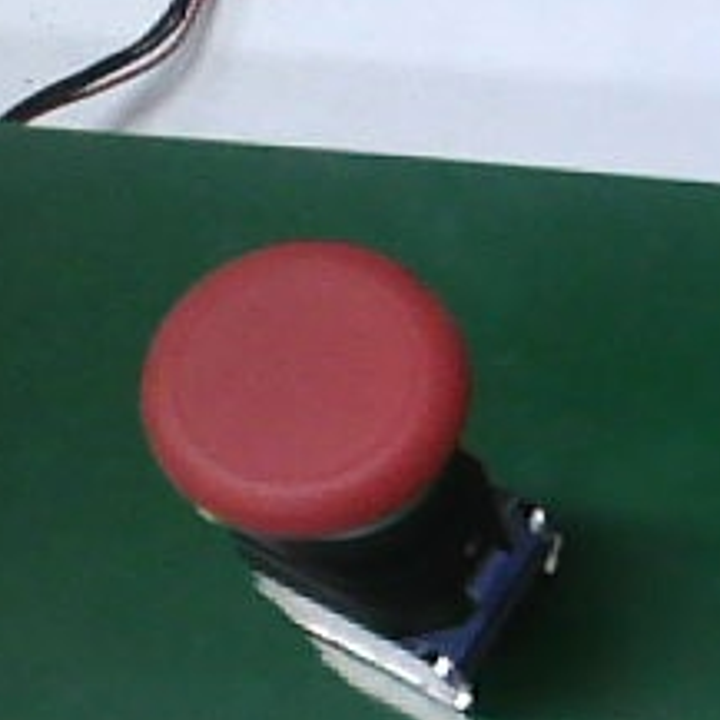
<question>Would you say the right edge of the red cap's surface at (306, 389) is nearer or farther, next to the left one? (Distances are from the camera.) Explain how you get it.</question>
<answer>Normal (right, down, forward): (-0.23, -0.43, -0.87)
Result: nearer</answer>
